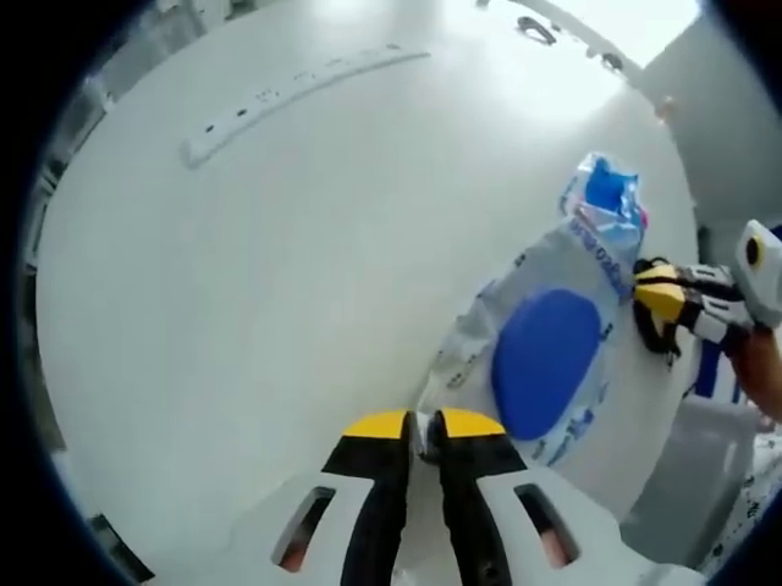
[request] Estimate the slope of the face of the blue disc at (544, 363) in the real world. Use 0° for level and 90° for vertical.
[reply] 1 deg
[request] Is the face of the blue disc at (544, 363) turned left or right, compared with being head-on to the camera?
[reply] right
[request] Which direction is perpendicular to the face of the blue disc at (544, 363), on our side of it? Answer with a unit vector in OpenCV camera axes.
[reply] x=0.12, y=-0.20, z=-0.97
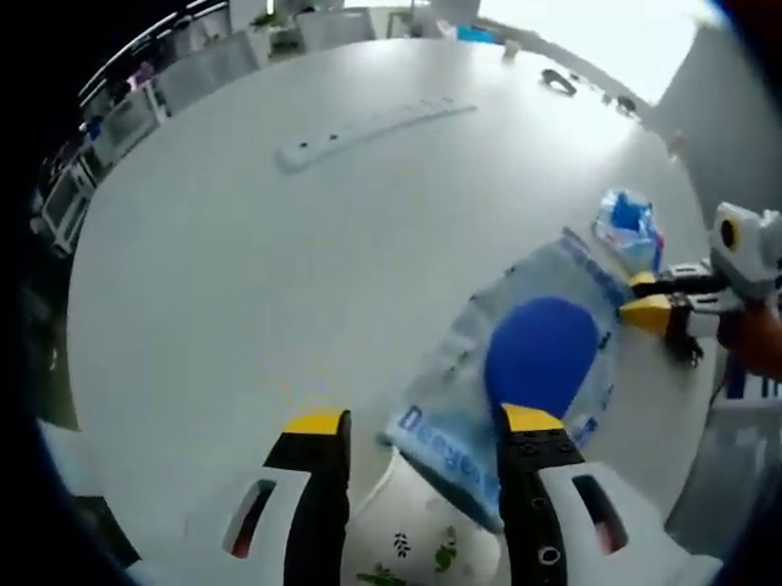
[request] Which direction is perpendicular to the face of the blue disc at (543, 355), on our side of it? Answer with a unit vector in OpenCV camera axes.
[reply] x=0.06, y=-0.40, z=-0.92
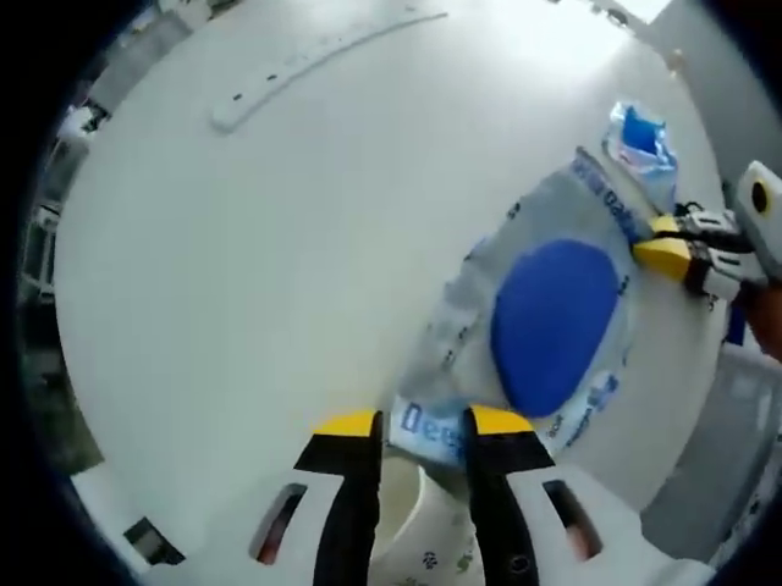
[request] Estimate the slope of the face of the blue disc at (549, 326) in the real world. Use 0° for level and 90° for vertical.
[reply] 2 deg
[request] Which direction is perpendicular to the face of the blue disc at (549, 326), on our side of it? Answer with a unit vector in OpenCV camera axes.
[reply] x=0.02, y=-0.09, z=-1.00
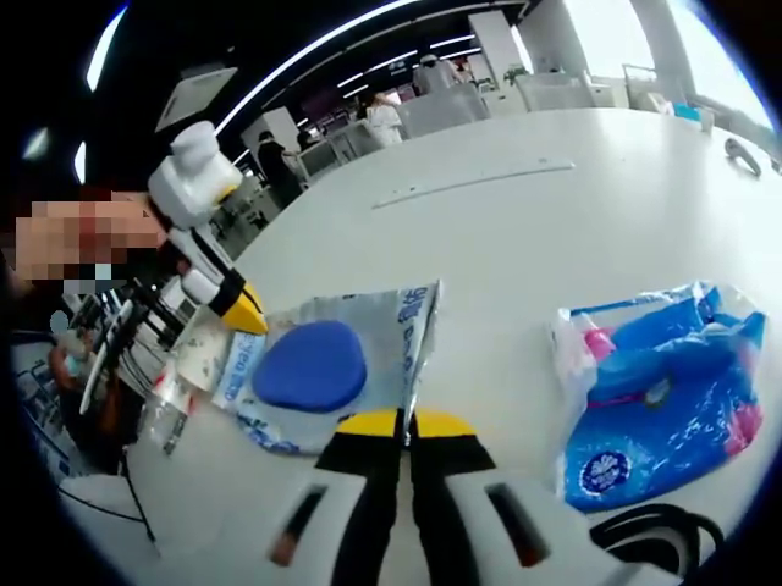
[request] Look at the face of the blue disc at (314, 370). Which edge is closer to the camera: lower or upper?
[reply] the lower edge
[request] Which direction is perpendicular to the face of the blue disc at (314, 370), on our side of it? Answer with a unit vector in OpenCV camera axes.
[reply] x=-0.41, y=-0.66, z=-0.63
